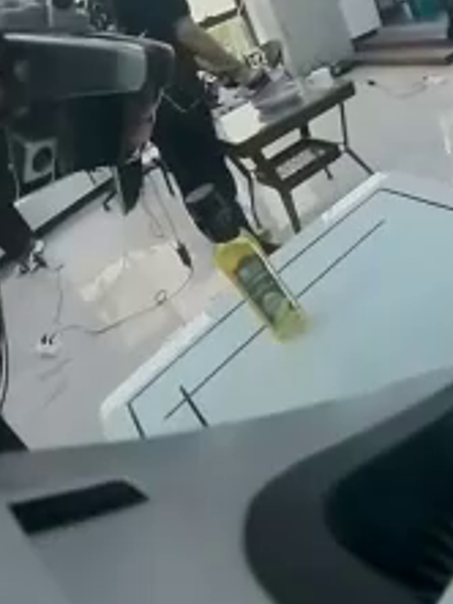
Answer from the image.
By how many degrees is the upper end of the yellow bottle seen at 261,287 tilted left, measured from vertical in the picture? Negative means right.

37

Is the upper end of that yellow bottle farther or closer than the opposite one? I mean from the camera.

Closer.

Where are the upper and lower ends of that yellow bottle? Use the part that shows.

226,238 and 298,334

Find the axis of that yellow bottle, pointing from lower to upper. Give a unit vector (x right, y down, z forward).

(-0.55, -0.66, -0.51)

